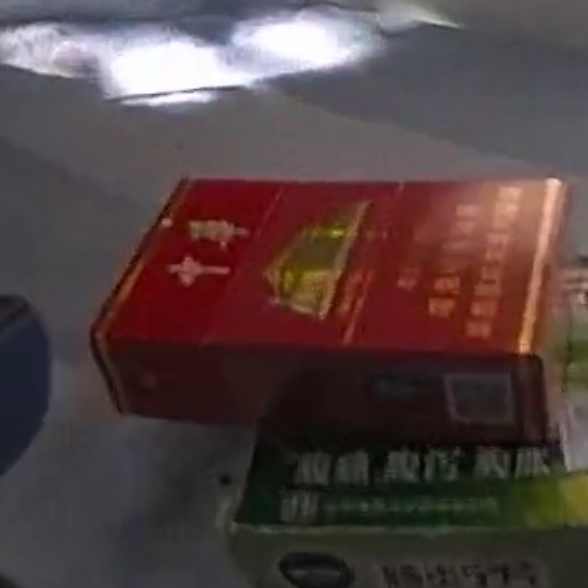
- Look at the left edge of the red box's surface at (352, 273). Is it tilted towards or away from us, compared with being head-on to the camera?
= Away.
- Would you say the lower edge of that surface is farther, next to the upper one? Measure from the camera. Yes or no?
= No.
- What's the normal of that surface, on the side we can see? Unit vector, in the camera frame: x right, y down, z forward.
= x=-0.18, y=-0.78, z=-0.60
